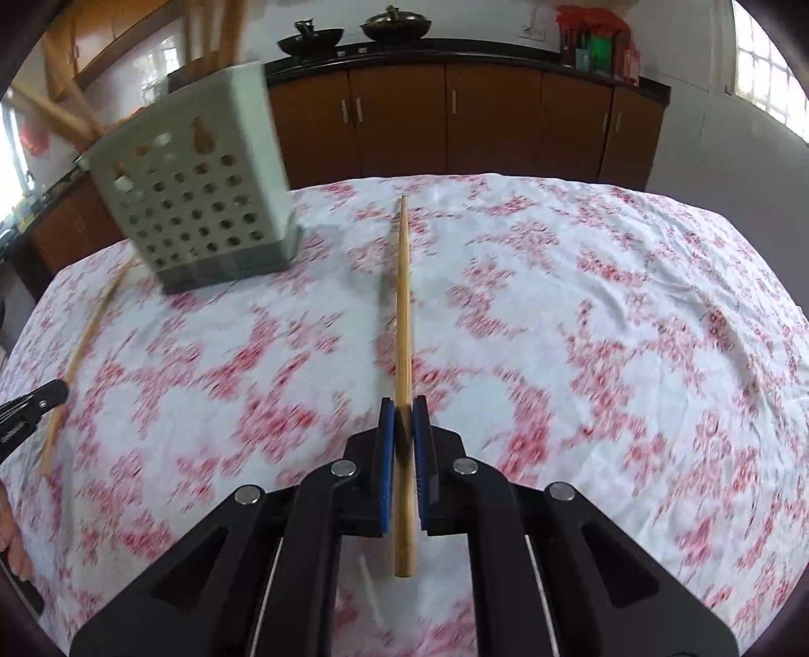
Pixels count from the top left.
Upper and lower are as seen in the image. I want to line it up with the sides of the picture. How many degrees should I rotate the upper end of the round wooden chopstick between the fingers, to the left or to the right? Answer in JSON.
{"turn": "none", "degrees": 0}
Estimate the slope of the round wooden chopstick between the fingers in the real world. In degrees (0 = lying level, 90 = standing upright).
1°.
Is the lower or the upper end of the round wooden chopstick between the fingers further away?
Upper.
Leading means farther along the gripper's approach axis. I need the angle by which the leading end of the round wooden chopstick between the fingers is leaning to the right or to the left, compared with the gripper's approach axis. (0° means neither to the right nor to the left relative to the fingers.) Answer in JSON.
{"direction": "none", "degrees": 0}
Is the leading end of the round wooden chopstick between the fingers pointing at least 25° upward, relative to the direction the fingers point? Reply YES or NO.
YES
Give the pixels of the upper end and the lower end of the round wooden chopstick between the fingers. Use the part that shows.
x=403, y=195 and x=405, y=576
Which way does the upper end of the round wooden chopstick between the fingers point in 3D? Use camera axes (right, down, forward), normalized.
x=-0.01, y=-0.76, z=0.65
